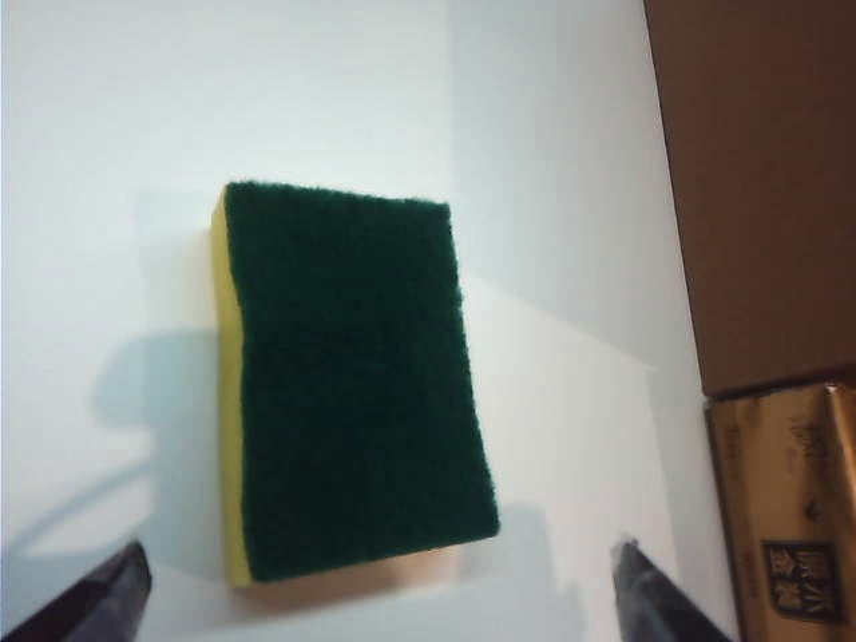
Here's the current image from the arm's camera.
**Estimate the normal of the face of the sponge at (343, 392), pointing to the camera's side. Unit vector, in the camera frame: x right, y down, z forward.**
x=0.46, y=-0.27, z=-0.84

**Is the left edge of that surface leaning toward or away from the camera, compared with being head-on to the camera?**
Toward the camera

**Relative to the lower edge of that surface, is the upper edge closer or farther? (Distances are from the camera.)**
Farther

